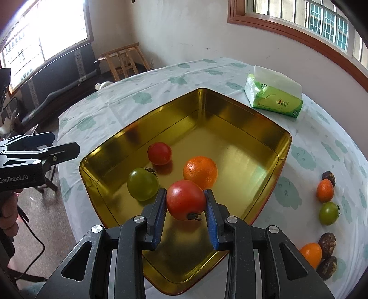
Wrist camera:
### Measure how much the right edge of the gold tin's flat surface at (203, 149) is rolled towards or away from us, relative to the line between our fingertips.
1 degree towards.

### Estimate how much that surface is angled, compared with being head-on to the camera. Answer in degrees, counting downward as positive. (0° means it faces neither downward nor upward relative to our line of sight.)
-39

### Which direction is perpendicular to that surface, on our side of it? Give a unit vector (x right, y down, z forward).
x=-0.02, y=-0.62, z=-0.78

